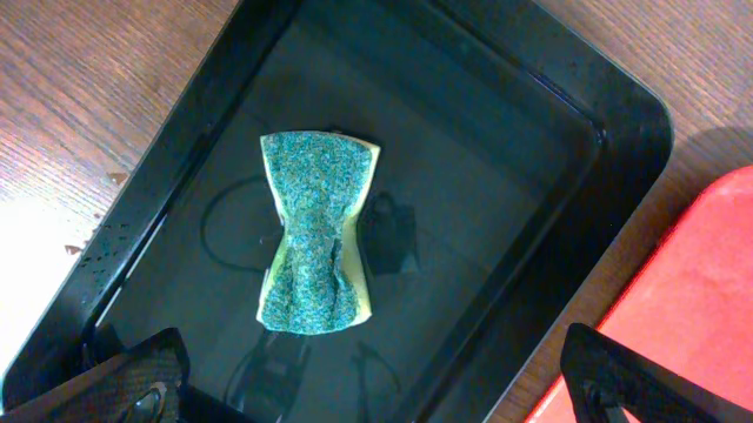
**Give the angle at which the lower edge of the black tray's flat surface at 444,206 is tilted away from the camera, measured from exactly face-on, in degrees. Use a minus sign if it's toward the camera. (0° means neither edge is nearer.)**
6

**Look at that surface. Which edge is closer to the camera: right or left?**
Left

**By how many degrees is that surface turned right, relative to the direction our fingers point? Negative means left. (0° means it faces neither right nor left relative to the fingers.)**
5

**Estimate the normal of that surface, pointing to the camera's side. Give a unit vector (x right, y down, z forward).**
x=0.08, y=0.11, z=-0.99

